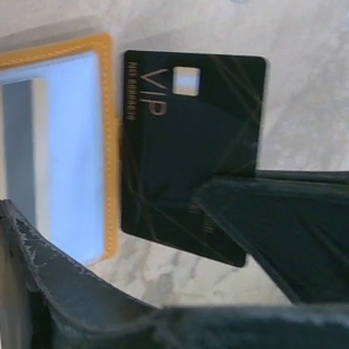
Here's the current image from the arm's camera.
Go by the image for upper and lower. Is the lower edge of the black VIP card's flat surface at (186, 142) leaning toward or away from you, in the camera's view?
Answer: Away.
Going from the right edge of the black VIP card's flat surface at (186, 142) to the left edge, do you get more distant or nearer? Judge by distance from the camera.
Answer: More distant.
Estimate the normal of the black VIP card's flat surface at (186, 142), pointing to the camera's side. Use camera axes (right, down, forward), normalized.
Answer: (-0.38, 0.34, -0.86)
